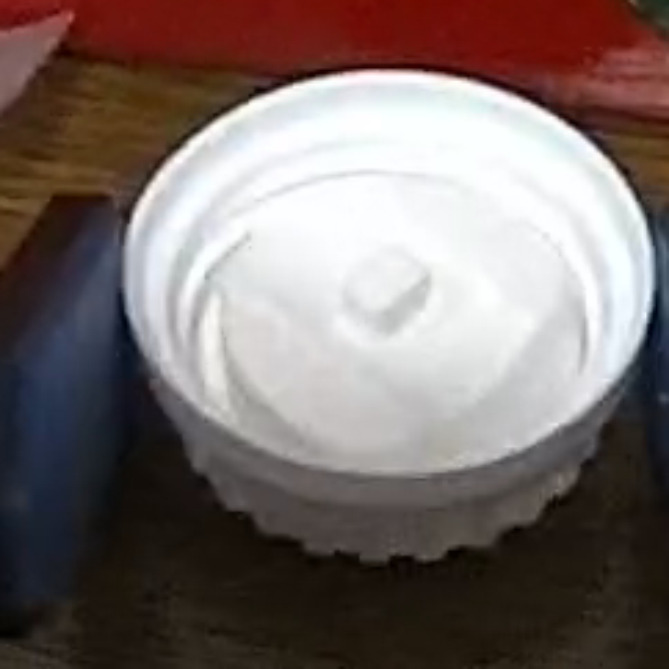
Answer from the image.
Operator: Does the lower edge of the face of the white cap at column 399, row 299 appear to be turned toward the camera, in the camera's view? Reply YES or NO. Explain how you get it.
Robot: Normal (right, down, forward): (-0.01, -0.53, -0.85)
Result: YES
